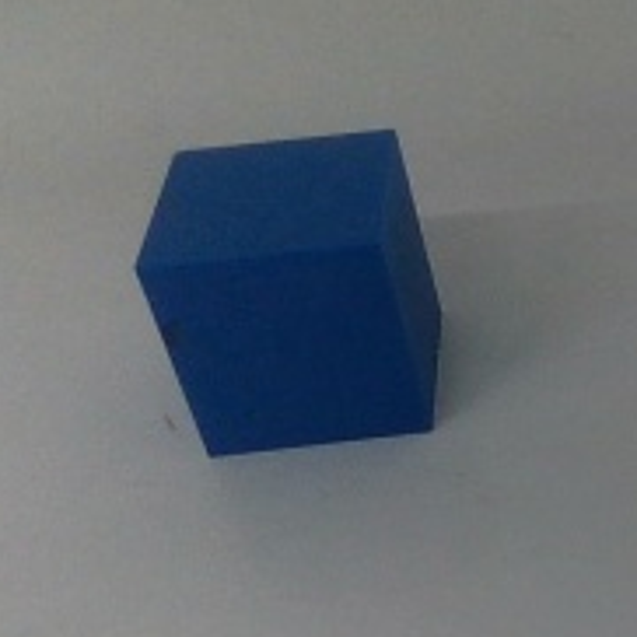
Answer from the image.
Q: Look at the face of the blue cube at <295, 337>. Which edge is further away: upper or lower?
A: lower
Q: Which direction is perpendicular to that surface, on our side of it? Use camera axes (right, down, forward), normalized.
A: (-0.08, 0.58, -0.81)
